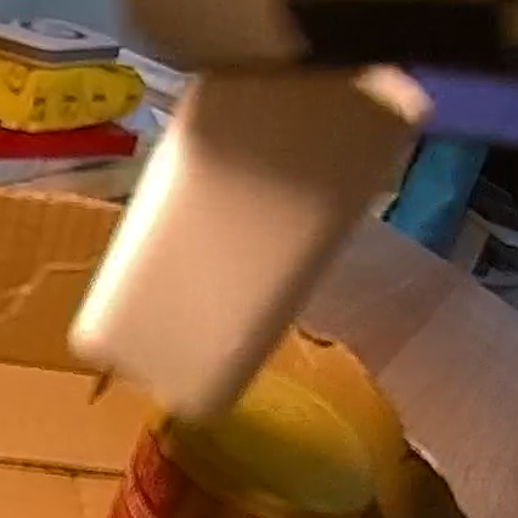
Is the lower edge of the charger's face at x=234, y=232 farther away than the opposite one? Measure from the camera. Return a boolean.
True
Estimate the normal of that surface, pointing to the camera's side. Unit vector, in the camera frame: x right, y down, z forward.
[-0.15, 0.28, -0.95]
